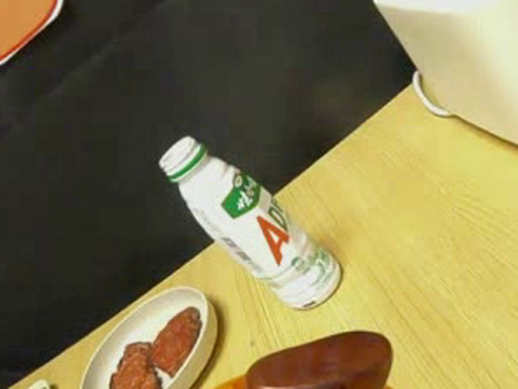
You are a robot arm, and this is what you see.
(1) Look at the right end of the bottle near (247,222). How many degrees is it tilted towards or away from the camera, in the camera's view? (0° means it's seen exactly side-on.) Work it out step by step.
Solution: Ends: right (328,296); left (169,147)
Axis, left to right (right, down, forward): [0.65, 0.71, 0.27]
Result: 18° away
